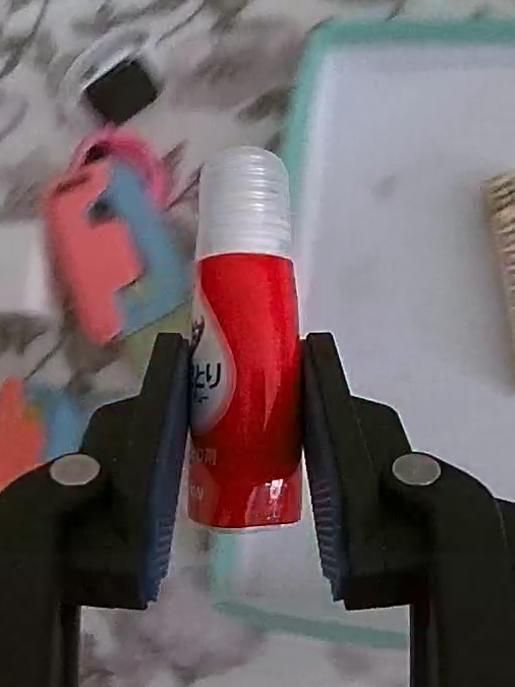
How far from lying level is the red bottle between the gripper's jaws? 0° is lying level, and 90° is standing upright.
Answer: 8°
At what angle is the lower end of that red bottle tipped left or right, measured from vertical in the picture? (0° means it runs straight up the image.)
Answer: 1° right
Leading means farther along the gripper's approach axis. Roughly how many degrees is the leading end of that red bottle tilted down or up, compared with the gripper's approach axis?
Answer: 54° up
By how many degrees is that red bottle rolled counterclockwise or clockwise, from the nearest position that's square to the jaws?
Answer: 1° counterclockwise
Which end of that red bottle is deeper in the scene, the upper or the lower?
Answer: upper
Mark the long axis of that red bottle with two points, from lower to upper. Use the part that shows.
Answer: 248,528 and 243,148
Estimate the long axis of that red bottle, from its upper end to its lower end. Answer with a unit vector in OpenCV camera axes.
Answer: x=0.02, y=0.99, z=-0.12
